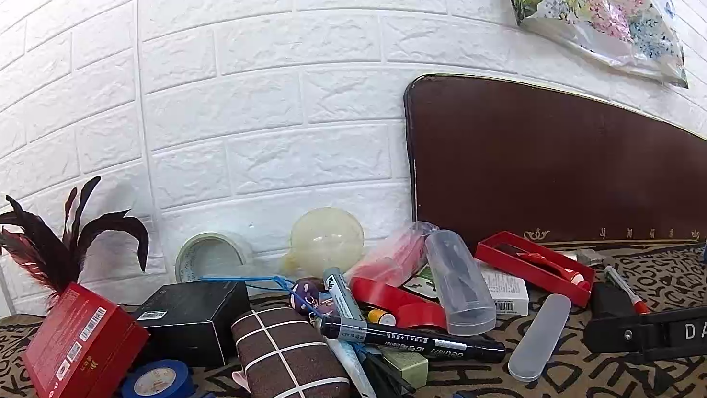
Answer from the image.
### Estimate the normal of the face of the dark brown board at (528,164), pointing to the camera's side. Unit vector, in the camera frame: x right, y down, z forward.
x=0.13, y=0.13, z=-0.98

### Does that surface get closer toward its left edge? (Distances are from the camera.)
yep

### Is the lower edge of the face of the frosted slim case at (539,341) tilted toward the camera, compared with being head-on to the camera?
yep

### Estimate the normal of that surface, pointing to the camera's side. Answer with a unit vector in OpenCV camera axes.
x=-0.05, y=-0.96, z=-0.29

